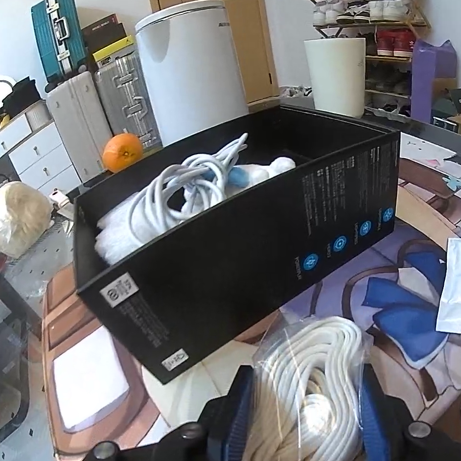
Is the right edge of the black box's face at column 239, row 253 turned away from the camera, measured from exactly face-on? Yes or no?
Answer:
Yes.
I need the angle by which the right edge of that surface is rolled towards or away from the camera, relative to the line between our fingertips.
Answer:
39 degrees away from the camera.
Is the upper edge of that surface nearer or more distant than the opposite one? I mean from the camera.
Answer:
Nearer.
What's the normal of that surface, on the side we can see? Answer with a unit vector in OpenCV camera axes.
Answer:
(0.46, 0.40, -0.79)
